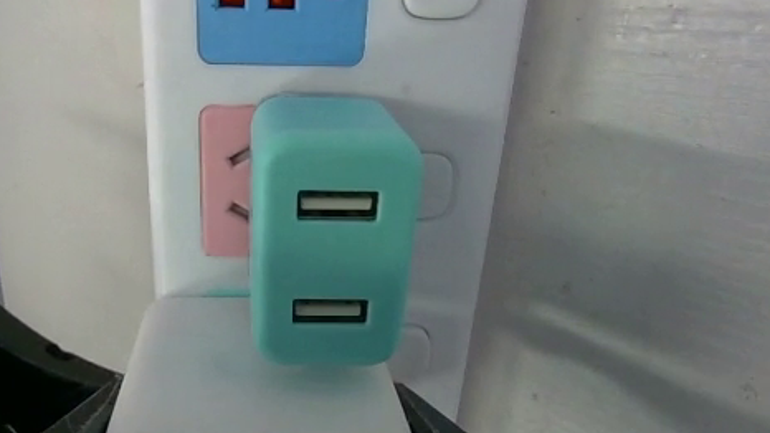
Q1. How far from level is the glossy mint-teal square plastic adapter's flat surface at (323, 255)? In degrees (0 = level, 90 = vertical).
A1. 53 degrees

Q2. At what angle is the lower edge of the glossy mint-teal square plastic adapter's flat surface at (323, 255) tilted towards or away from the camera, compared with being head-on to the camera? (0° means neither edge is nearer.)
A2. away from the camera by 16 degrees

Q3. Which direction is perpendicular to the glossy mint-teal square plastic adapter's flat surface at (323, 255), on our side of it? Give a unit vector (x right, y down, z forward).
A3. x=0.19, y=0.23, z=-0.96

